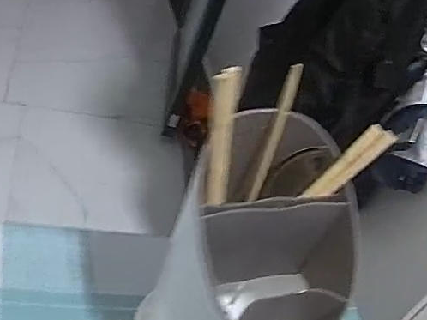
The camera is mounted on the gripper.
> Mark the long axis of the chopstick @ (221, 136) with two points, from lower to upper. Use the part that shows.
(214, 206) and (227, 66)
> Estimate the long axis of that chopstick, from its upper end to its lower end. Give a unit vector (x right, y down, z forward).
(-0.09, 0.86, 0.50)
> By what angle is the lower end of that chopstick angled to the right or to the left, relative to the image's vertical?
left by 6°
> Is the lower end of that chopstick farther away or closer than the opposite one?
farther away
